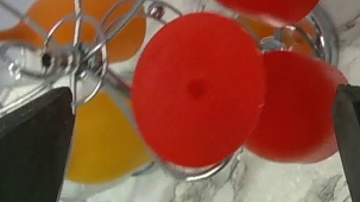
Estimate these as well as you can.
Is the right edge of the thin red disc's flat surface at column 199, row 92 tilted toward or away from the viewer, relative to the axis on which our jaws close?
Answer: toward
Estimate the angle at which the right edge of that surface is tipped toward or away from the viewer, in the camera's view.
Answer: 31 degrees toward
